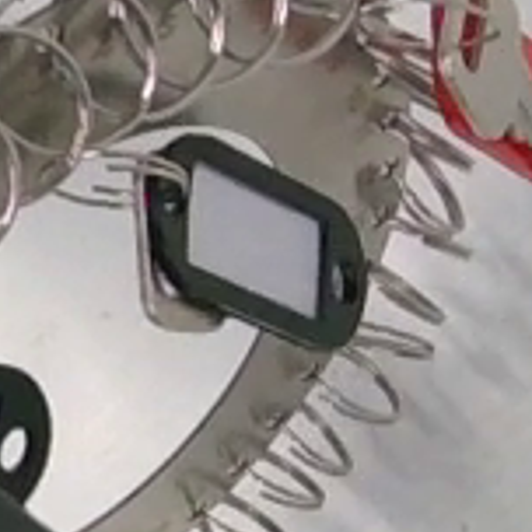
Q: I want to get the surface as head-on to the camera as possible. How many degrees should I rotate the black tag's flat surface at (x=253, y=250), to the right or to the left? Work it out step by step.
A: Normal (right, down, forward): (0.71, 0.06, -0.70)
Result: turn it 45° to the left
